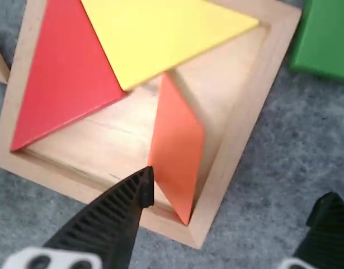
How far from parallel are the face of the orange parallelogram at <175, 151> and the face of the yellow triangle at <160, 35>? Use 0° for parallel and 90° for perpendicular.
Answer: 7 degrees
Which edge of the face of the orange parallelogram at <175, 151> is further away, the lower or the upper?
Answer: the lower edge
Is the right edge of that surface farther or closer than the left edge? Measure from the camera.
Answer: closer
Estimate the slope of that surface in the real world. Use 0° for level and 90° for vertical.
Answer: 6 degrees
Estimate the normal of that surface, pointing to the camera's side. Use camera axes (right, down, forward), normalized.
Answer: [-0.23, 0.15, -0.96]
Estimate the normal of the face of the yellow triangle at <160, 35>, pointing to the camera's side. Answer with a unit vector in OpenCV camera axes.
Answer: [-0.11, 0.17, -0.98]
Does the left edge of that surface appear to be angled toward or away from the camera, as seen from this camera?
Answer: away from the camera
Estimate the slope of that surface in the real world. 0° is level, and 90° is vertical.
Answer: 2 degrees
